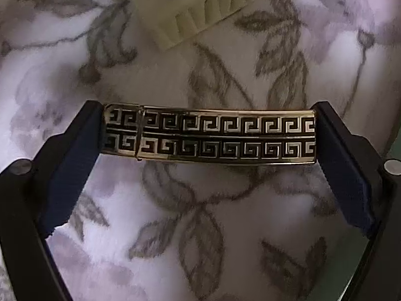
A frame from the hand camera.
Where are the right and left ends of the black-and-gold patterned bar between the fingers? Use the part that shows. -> 317,137 and 99,127
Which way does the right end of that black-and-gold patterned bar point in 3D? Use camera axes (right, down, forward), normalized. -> [0.99, 0.06, -0.08]
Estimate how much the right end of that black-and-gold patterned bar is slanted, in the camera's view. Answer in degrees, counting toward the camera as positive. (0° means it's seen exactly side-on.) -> 4
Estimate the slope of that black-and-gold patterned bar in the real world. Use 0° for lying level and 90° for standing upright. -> 3 deg
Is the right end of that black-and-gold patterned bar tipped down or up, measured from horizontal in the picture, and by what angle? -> 3 deg down
